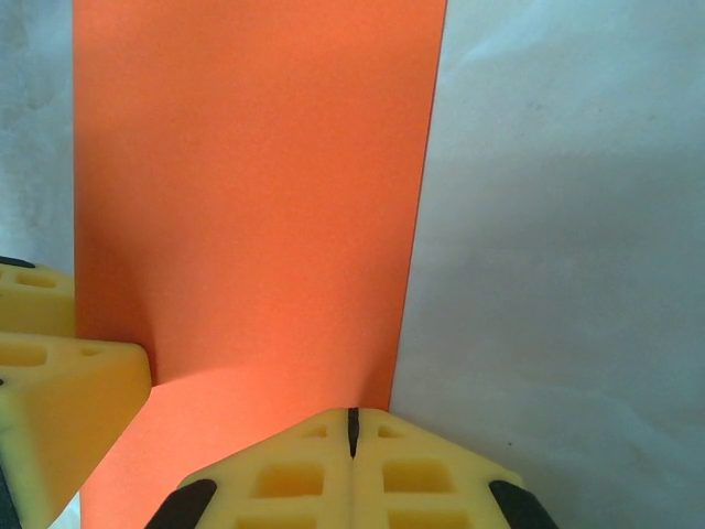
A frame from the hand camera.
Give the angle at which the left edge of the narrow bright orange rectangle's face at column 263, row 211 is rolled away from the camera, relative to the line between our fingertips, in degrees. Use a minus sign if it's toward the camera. 25
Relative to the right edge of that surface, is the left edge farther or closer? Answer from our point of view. Farther
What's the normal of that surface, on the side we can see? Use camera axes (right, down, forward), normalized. (-0.41, 0.09, -0.91)
